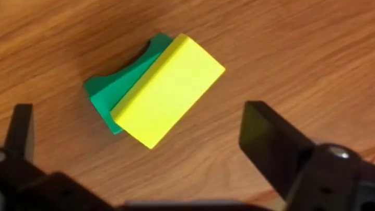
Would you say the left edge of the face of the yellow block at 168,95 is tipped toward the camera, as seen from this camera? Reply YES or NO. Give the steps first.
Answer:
Normal (right, down, forward): [0.32, 0.34, -0.88]
Result: YES
